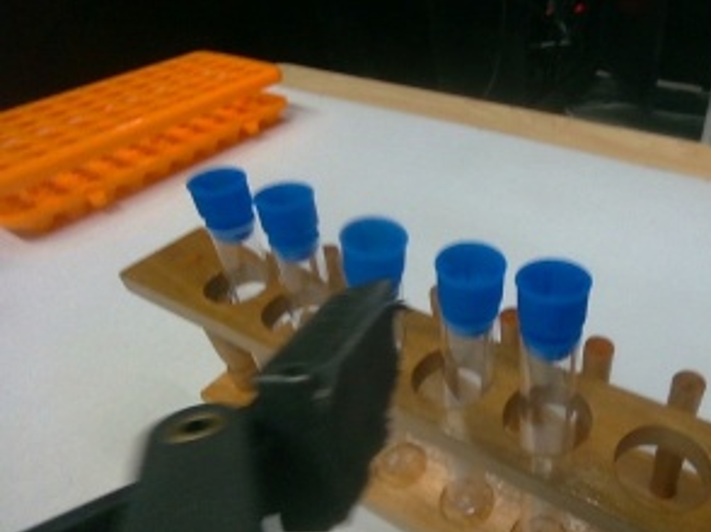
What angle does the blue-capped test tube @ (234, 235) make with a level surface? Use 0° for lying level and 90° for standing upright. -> 82°
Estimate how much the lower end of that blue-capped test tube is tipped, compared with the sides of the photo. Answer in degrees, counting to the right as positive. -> 17
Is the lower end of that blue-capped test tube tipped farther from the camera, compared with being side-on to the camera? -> yes
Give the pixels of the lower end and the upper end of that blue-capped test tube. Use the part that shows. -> (254, 298) and (213, 168)
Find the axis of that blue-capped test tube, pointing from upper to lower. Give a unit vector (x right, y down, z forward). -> x=0.09, y=0.77, z=0.63
